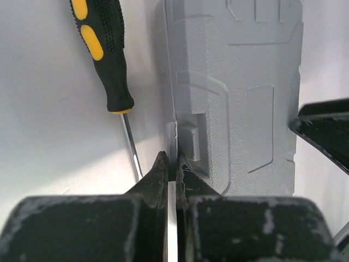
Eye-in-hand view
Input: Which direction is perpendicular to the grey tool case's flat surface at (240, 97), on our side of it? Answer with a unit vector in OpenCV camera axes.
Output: [0.47, 0.16, -0.87]
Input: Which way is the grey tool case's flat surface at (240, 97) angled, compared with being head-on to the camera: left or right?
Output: right
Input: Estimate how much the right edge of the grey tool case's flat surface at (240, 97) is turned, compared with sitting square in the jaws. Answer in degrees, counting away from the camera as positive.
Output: 29
